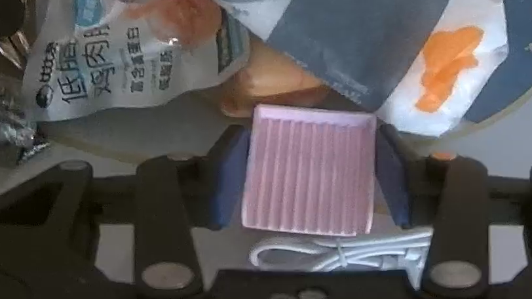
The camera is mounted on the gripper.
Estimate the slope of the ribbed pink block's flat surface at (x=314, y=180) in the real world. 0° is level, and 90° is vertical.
7 degrees
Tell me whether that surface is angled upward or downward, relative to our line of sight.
Upward
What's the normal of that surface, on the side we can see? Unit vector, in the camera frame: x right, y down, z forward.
[-0.07, -0.29, -0.96]
